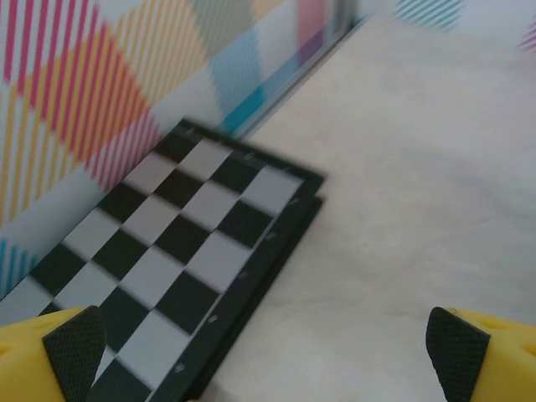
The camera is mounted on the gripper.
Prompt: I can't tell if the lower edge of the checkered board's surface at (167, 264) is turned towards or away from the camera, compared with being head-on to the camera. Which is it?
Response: towards

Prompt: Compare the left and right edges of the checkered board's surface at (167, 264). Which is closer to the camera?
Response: right

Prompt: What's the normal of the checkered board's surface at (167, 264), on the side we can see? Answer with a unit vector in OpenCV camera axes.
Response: x=-0.11, y=-0.55, z=-0.83

